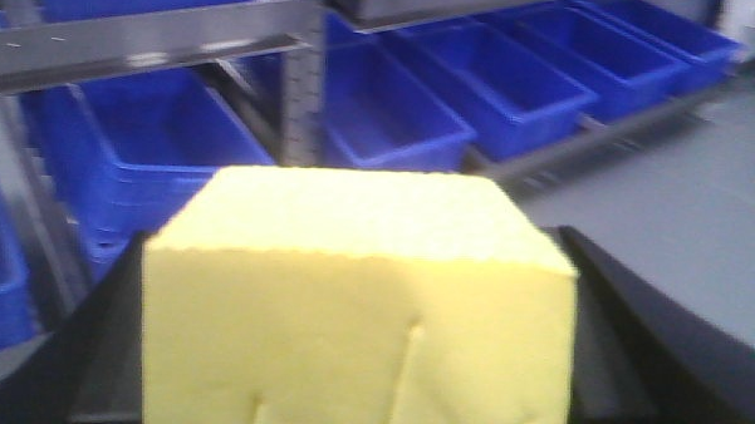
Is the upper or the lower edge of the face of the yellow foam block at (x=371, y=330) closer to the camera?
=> Upper.
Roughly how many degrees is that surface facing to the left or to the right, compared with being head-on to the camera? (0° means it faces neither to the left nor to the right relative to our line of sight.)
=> 3° right.
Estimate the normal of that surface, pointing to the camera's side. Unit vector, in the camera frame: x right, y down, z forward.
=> (0.06, 0.32, -0.95)
